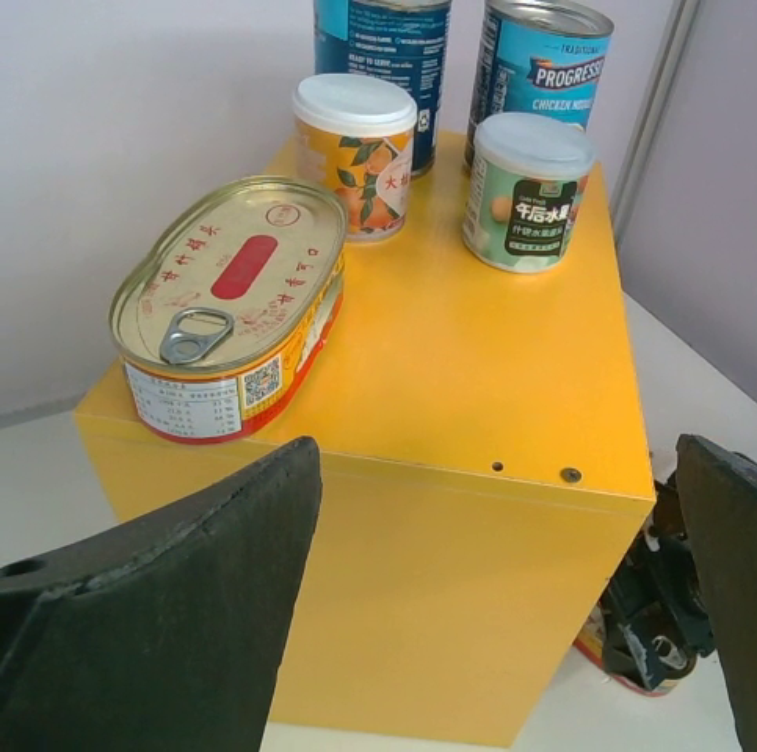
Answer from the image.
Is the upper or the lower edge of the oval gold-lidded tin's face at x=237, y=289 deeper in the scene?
The upper edge.
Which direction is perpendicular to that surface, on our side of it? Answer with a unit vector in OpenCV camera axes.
(0.07, -0.72, -0.69)
